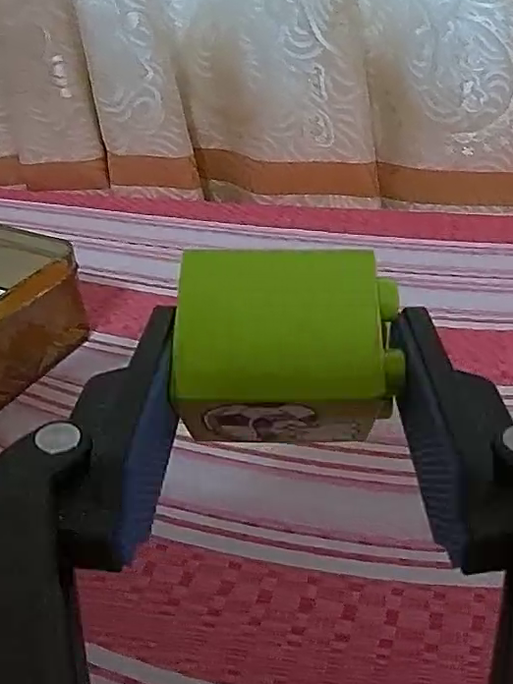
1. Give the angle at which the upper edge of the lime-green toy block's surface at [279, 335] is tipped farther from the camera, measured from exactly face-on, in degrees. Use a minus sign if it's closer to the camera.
20
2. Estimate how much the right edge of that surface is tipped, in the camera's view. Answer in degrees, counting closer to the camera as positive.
1
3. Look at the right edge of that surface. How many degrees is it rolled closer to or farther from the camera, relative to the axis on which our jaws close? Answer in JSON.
{"direction": "closer", "degrees": 1}
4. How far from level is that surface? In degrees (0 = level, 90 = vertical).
36°
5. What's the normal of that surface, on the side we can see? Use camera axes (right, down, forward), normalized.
(-0.06, -0.34, -0.94)
